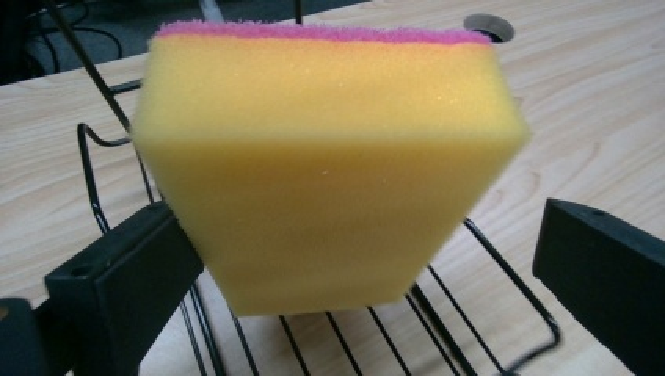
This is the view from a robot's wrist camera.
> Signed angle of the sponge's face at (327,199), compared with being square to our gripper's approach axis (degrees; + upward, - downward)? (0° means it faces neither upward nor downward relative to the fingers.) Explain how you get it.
Normal (right, down, forward): x=0.07, y=0.82, z=-0.57
Fingers: x=0.00, y=-0.30, z=0.95
Result: -38
